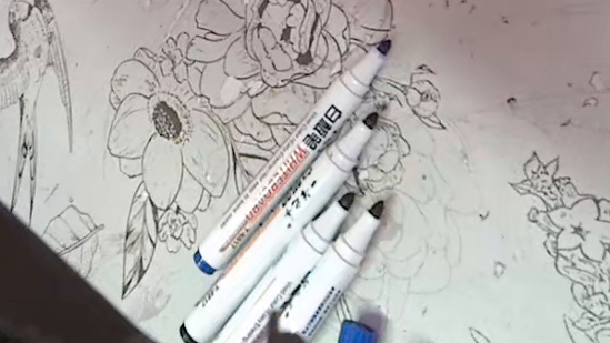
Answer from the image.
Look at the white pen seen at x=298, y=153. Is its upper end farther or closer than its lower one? Closer
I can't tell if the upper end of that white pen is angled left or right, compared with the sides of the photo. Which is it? Right
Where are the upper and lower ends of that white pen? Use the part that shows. x=389, y=39 and x=202, y=271
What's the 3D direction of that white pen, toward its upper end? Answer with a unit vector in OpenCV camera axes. (0.63, -0.70, -0.33)
